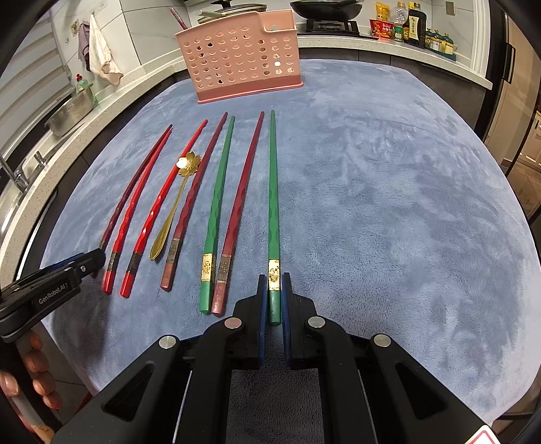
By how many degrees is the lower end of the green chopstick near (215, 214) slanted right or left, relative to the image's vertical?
left by 8°
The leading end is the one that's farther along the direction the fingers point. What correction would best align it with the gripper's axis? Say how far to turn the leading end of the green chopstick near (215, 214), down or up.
turn it down by 41°
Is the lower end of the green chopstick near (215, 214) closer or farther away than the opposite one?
closer
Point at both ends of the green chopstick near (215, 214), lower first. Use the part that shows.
(206, 314) and (233, 116)
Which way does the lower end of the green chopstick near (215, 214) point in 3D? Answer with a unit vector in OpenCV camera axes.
(0.05, 0.80, -0.59)
